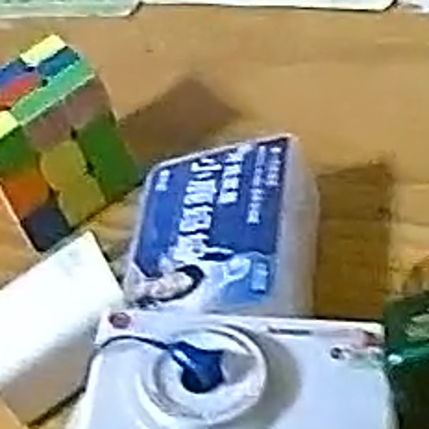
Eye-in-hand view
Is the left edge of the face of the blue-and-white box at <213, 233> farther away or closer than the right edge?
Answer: Farther away.
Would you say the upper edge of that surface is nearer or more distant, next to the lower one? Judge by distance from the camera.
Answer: More distant.
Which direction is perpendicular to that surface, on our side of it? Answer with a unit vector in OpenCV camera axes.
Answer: x=-0.34, y=-0.73, z=-0.59
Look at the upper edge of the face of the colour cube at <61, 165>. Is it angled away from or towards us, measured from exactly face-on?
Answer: Towards us.
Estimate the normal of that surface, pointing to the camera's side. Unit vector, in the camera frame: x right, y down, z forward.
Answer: x=0.42, y=0.41, z=-0.81
